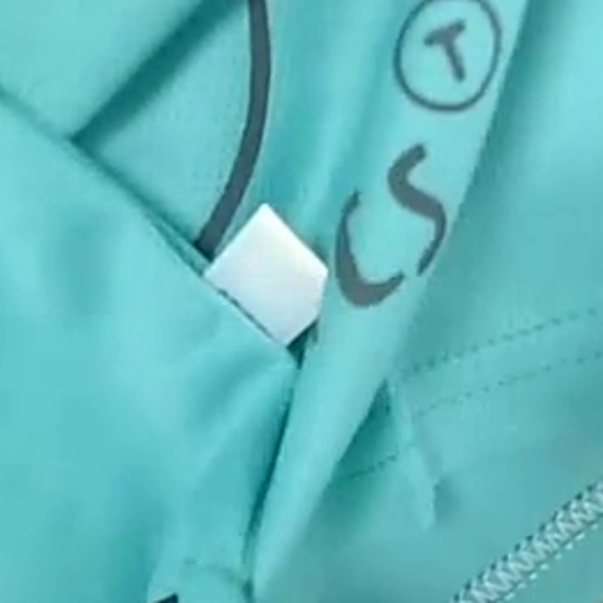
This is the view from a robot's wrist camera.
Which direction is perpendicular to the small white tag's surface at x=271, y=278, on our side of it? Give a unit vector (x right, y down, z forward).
[0.02, 0.15, -0.99]
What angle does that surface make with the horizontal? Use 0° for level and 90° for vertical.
10°
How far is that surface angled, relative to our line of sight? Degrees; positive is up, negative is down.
-7
